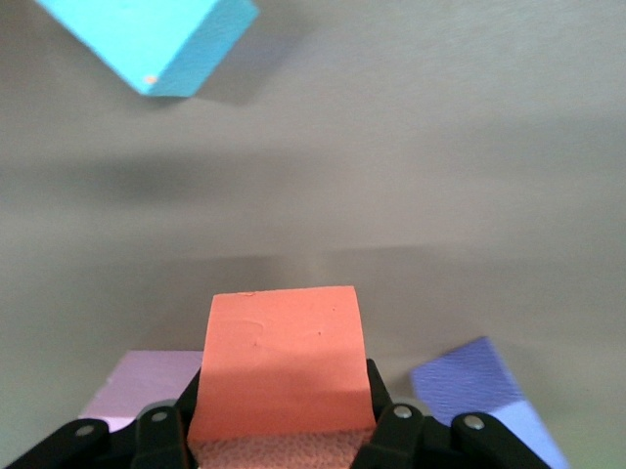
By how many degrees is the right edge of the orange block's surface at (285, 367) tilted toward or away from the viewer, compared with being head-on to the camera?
6° toward the viewer
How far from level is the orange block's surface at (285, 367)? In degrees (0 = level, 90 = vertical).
73°
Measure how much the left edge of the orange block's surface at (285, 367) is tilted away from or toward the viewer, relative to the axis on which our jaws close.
1° away from the viewer
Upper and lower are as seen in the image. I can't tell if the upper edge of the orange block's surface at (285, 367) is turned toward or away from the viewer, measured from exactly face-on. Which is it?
Away from the viewer
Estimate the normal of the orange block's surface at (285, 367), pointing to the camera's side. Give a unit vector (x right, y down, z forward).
[-0.03, -0.80, -0.60]
